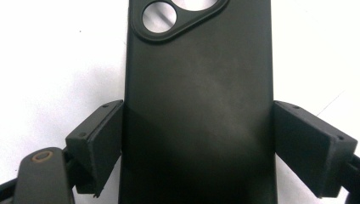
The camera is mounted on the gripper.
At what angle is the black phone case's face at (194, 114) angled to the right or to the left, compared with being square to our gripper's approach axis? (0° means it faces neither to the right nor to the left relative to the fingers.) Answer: 1° left
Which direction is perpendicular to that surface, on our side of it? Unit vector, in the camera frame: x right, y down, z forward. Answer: [-0.02, -0.05, -1.00]
